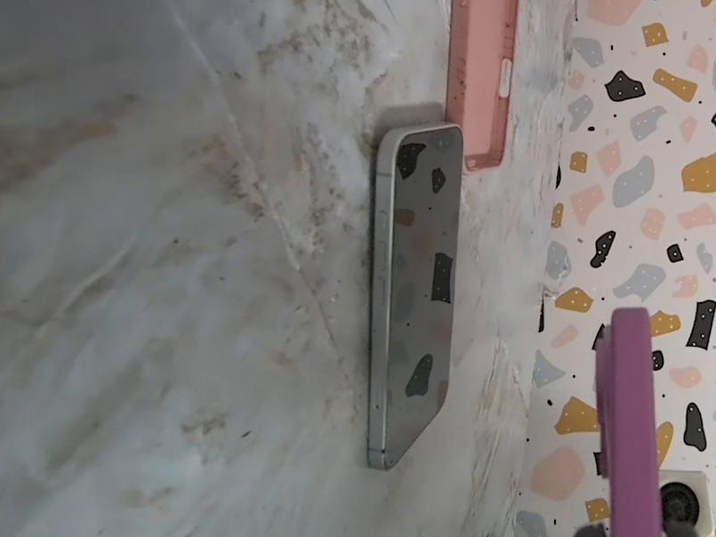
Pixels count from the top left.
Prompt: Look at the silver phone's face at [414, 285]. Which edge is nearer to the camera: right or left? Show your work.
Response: Normal (right, down, forward): (0.86, 0.17, -0.48)
Result: the left edge

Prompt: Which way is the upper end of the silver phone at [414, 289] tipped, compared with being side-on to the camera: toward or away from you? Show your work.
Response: Ends: upper [420, 121]; lower [407, 466]
Axis, lower to upper (right, down, forward): (0.00, -0.95, -0.32)
Result: toward me

